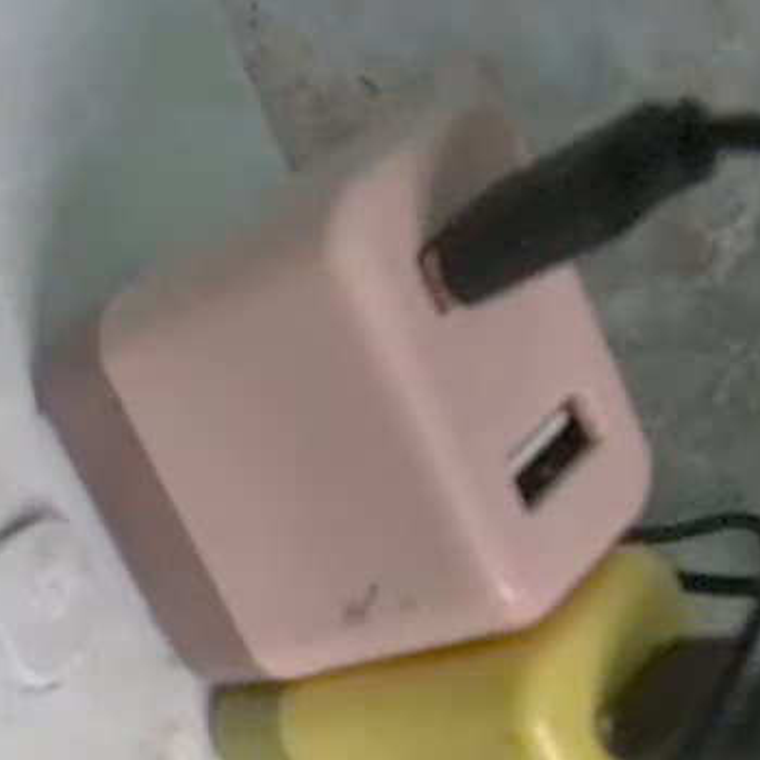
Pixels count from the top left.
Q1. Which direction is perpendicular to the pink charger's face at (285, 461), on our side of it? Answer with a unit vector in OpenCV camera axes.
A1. x=-0.50, y=0.44, z=-0.75

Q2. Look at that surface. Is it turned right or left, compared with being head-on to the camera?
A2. Left

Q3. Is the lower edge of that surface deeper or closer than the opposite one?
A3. Deeper

